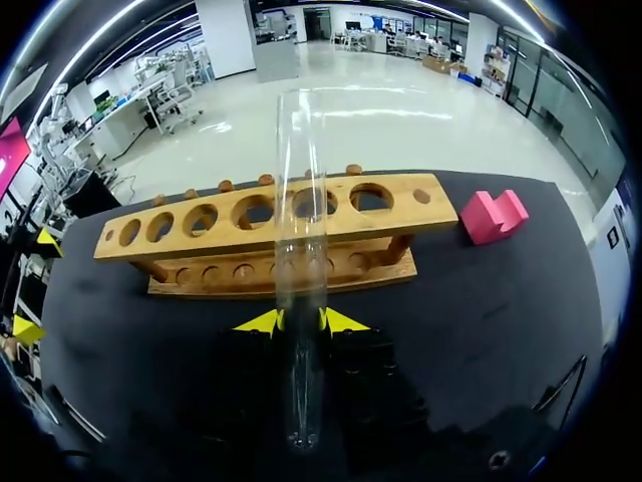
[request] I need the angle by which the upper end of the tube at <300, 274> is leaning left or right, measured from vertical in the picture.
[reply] 0°
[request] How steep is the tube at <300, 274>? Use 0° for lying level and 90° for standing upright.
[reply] 28°
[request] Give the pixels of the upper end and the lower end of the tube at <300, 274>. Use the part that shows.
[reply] <301, 90> and <303, 454>
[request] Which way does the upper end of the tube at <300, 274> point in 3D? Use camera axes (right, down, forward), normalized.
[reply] (-0.01, -1.00, 0.06)
